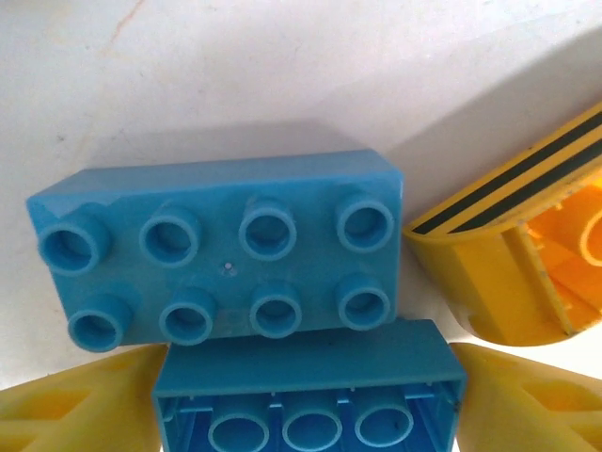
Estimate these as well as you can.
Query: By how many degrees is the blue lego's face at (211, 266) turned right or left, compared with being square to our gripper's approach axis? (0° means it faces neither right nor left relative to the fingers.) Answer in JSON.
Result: {"direction": "right", "degrees": 5}
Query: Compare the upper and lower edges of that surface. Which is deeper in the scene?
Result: The lower edge
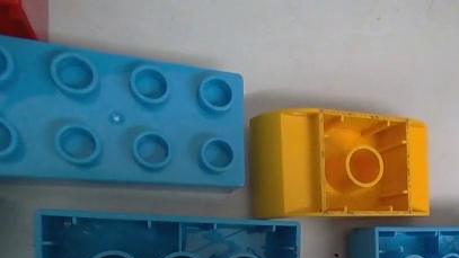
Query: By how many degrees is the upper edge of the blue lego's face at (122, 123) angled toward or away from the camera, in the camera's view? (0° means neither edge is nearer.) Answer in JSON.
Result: {"direction": "away", "degrees": 14}
